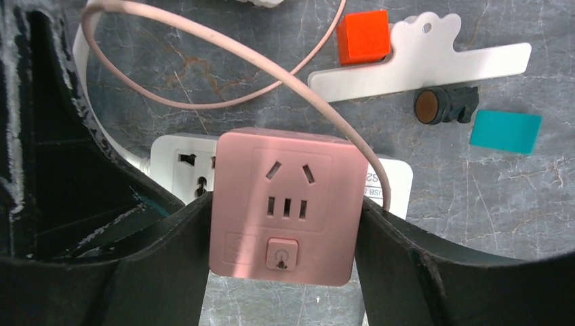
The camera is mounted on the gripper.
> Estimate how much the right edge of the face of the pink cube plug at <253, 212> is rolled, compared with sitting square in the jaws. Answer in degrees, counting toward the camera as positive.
-1
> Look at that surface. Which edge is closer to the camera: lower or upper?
upper
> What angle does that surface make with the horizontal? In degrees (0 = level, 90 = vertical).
1 degree
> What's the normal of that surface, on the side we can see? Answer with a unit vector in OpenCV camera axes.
[0.03, 0.14, -0.99]
